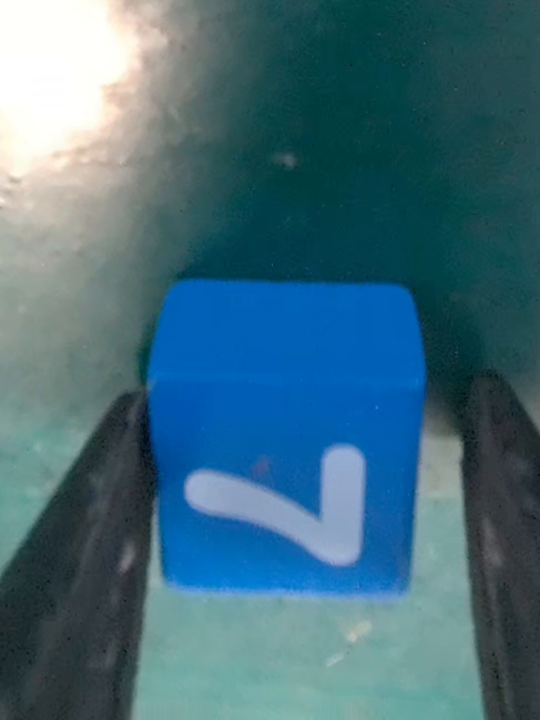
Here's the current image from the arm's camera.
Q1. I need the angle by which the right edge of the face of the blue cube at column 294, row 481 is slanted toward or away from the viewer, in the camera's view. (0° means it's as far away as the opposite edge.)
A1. 0 deg

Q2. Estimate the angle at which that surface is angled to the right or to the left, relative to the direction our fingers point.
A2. to the left by 1 deg

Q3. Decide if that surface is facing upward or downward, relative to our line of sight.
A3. downward

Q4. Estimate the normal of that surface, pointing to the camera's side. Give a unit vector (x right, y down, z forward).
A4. [-0.03, 0.60, -0.80]

